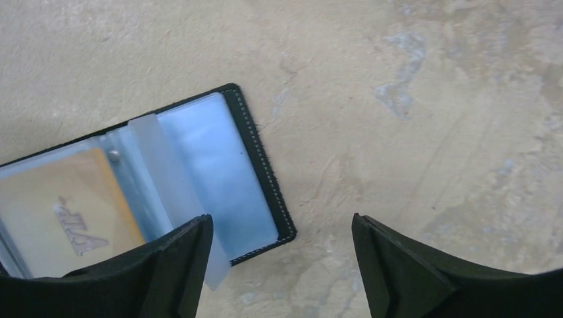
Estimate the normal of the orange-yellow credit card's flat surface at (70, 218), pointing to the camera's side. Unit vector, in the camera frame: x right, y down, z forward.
x=0.23, y=0.08, z=-0.97
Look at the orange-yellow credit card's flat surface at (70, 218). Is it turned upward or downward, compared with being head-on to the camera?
Down.
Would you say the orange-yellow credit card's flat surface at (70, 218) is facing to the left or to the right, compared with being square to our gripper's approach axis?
Right.
